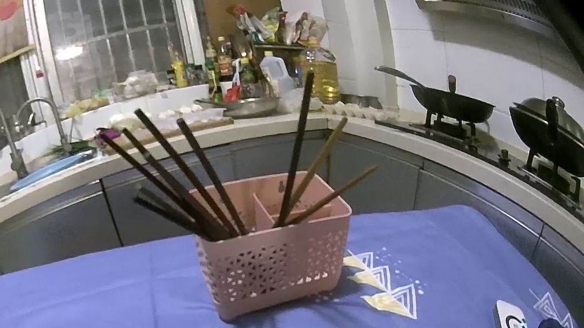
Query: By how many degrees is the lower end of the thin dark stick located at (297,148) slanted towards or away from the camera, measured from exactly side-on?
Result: 31 degrees away from the camera
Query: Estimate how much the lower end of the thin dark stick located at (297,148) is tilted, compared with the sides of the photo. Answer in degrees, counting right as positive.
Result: -11
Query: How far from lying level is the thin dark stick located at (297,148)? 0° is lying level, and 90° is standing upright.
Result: 71 degrees
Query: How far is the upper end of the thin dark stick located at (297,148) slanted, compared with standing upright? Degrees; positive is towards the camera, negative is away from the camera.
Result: 16
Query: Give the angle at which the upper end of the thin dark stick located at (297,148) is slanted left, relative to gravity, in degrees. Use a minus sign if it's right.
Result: -11
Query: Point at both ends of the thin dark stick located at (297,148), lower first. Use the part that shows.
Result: (280,228) and (311,70)
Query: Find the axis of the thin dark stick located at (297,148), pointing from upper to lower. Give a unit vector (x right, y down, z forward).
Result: x=-0.18, y=0.83, z=0.53
